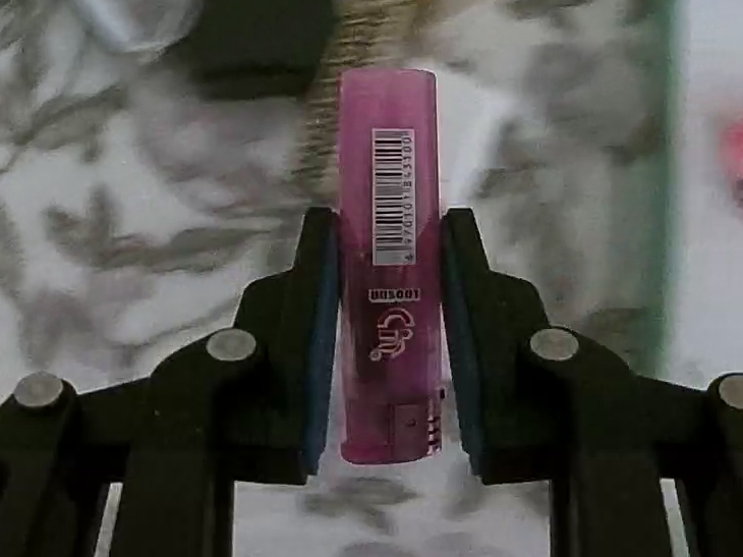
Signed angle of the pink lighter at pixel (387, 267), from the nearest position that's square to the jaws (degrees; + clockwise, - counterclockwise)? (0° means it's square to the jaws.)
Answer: -1
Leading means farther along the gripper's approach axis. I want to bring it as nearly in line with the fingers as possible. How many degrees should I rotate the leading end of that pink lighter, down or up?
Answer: Turn it down by 66°
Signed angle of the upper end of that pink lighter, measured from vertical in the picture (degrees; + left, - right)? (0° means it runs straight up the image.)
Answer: 1
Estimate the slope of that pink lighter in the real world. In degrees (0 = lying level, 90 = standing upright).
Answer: 12°
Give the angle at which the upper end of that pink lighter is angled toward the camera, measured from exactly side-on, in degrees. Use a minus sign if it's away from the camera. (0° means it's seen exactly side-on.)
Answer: 11
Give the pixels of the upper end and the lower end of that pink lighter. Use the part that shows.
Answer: (385, 69) and (389, 464)
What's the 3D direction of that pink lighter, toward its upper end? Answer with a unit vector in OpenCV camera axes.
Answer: [-0.01, -0.98, -0.19]
